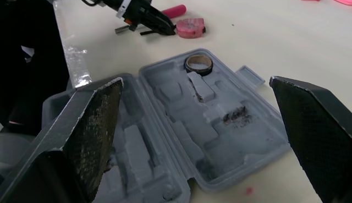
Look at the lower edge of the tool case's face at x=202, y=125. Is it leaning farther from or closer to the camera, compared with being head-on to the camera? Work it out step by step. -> Normal (right, down, forward): (-0.04, -0.68, -0.73)
Result: closer to the camera
